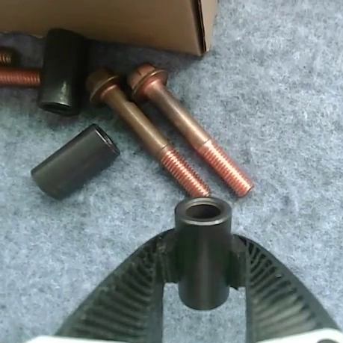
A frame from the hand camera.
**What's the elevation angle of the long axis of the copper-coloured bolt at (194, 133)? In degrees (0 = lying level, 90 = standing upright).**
4 degrees

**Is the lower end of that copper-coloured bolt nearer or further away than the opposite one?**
Nearer

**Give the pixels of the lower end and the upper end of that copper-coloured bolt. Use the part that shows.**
(247, 193) and (137, 68)

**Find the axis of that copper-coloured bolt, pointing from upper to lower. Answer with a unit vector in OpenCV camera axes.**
x=0.64, y=0.75, z=-0.15

